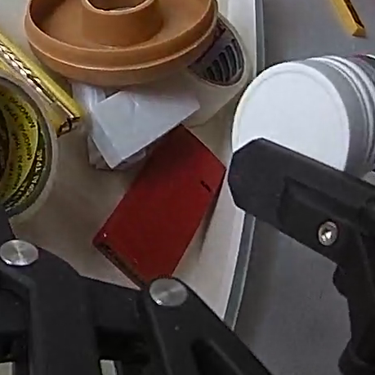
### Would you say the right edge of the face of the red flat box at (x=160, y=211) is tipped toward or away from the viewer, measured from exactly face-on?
Away

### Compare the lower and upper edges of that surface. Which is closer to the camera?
Lower

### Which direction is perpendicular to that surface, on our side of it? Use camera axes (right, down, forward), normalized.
x=0.60, y=-0.33, z=-0.73

